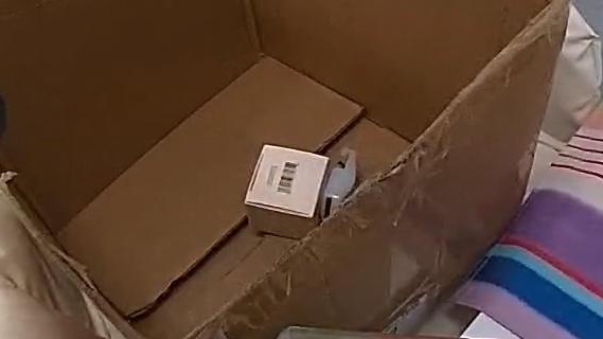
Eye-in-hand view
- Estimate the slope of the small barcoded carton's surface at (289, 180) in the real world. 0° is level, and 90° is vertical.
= 10 degrees
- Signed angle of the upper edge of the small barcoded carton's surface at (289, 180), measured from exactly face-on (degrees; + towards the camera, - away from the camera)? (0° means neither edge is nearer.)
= -29
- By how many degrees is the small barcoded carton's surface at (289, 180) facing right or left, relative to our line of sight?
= left by 7 degrees
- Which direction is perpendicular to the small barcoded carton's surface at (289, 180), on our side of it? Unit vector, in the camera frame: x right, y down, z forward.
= x=-0.08, y=-0.49, z=-0.87
